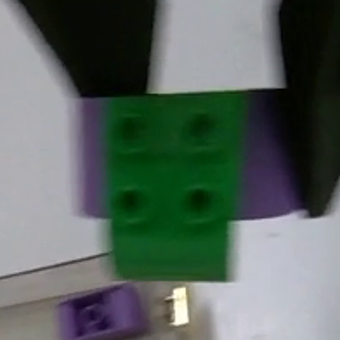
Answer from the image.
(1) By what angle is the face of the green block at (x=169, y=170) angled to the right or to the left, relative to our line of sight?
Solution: left by 7 degrees
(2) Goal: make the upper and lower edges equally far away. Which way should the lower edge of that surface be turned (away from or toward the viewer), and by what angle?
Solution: turn it toward the viewer by 6 degrees
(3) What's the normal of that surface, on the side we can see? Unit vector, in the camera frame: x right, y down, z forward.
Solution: (-0.11, 0.10, -0.99)
